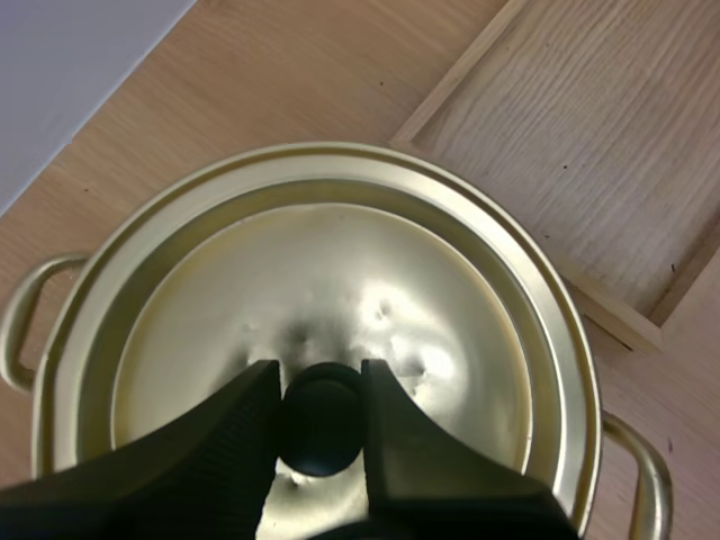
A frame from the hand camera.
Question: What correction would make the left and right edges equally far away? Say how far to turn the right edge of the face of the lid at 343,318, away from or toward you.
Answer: Turn it 3 degrees away from me.

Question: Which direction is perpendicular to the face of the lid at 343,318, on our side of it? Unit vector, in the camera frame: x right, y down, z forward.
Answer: (-0.01, -0.06, -1.00)

